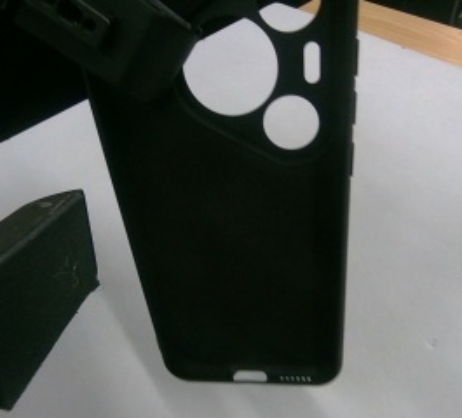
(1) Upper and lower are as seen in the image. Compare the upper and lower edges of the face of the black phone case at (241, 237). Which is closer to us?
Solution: the upper edge
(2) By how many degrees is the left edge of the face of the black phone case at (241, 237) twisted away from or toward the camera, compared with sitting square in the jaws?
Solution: 4 deg away from the camera
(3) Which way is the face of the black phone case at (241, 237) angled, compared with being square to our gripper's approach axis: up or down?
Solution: down
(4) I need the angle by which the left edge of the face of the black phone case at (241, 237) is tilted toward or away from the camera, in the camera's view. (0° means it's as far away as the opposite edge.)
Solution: 6 deg away from the camera
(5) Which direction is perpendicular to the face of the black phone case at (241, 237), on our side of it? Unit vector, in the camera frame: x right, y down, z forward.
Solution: x=-0.12, y=0.43, z=-0.90
